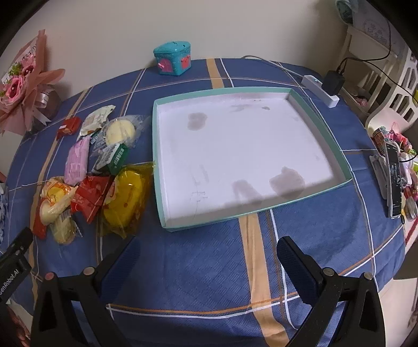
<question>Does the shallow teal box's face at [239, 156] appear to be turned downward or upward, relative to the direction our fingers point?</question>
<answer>upward</answer>
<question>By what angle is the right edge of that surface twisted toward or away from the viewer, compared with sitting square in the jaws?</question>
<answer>2° toward the viewer</answer>
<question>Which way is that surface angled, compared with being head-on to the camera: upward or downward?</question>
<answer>upward</answer>
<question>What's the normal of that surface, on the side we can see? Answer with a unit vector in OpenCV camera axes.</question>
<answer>[-0.02, -0.48, -0.88]</answer>
